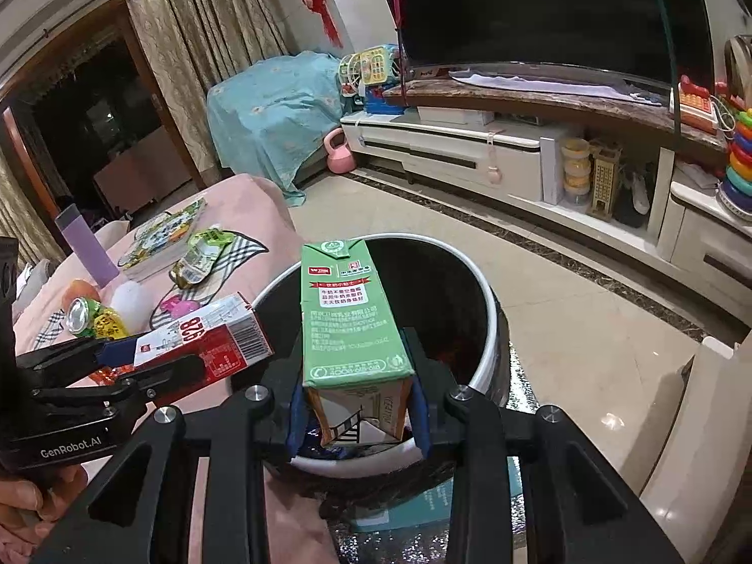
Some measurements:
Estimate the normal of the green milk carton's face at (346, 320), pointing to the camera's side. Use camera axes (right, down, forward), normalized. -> [0.00, -0.79, -0.61]
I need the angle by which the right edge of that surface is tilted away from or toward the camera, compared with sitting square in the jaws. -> 2° toward
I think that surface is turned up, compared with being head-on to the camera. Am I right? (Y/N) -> Y
